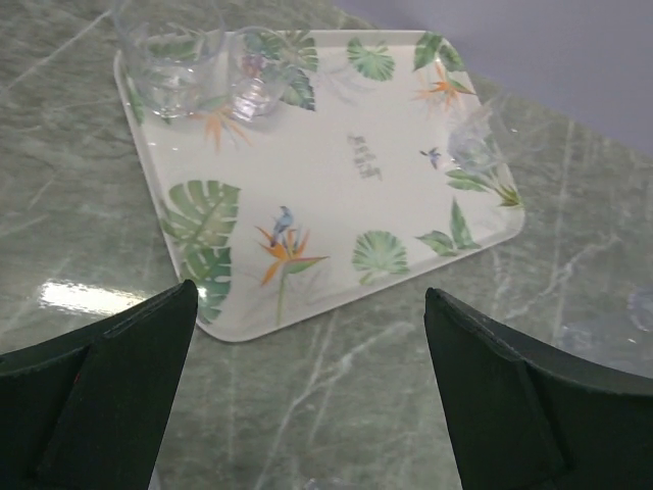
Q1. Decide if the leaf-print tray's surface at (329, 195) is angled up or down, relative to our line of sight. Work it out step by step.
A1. Normal (right, down, forward): [0.40, -0.26, -0.88]
Result: up

